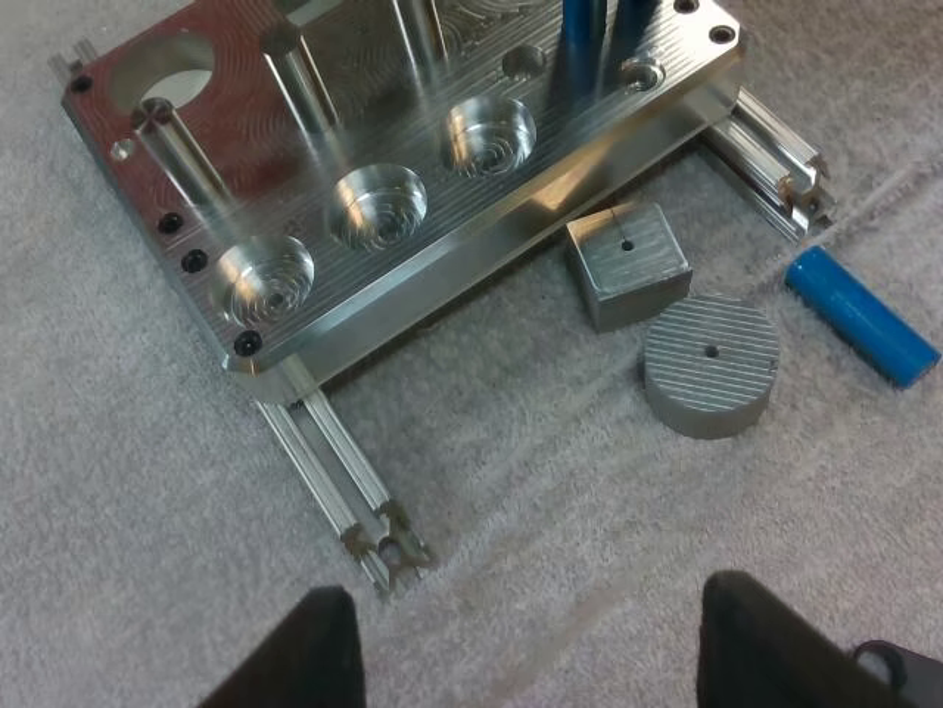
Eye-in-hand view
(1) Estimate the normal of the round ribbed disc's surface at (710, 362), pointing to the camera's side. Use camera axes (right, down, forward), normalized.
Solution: x=-0.17, y=-0.43, z=-0.89
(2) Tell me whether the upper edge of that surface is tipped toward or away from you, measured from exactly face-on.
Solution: away from me
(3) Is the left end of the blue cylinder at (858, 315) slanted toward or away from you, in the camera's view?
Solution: away from me
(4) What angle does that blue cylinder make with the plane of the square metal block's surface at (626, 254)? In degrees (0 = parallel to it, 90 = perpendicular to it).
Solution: 1°
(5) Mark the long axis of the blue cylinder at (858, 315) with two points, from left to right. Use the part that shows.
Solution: (796, 258) and (922, 375)
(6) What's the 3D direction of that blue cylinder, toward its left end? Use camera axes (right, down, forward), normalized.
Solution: x=-0.54, y=-0.70, z=0.46
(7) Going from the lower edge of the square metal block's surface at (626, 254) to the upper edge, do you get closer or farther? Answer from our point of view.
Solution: farther
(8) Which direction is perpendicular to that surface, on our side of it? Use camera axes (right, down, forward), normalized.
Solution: x=-0.18, y=-0.41, z=-0.89
